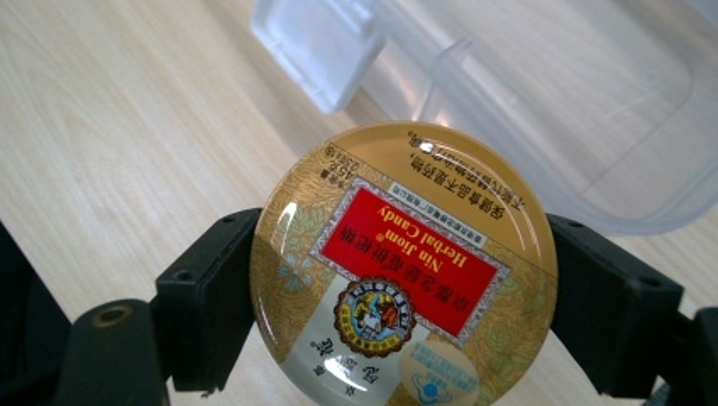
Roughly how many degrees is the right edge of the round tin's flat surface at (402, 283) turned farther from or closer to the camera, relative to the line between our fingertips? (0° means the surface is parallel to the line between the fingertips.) Closer by 3°
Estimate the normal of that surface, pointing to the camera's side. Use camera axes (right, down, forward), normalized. (-0.05, -0.06, -1.00)
